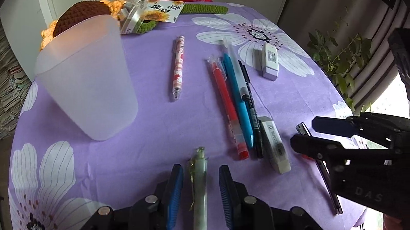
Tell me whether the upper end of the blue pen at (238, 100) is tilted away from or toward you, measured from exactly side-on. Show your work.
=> Ends: upper (223, 53); lower (251, 148)
Axis, lower to upper (right, down, forward): (-0.11, -0.83, 0.54)
Result: Away.
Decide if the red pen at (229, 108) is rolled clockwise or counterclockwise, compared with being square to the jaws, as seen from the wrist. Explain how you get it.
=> Ends: upper (211, 57); lower (245, 159)
Axis, lower to upper (right, down, forward): (-0.19, -0.83, 0.53)
Fingers: (-0.02, -0.17, 0.98)
Result: CCW.
